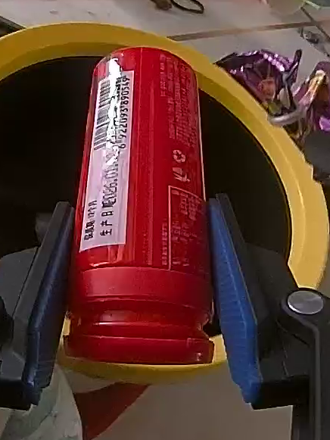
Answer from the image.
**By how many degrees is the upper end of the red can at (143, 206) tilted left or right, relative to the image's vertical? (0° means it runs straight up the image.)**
2° right

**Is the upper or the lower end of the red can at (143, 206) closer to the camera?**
The lower end

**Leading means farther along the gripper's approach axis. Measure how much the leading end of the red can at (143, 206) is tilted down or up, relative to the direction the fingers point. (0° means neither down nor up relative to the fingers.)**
32° up

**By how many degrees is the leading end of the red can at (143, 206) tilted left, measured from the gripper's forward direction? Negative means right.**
-2

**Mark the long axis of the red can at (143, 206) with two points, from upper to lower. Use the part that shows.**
(147, 48) and (138, 363)

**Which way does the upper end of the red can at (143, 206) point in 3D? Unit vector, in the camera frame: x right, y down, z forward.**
[0.00, -0.87, 0.49]

